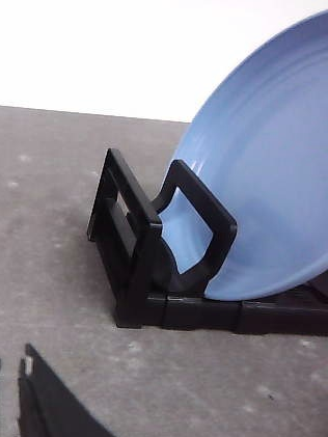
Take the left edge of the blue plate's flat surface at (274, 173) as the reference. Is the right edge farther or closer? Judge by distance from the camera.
closer
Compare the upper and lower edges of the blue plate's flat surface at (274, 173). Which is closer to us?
the lower edge
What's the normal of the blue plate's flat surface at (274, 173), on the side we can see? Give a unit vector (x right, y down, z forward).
[-0.77, -0.37, -0.52]
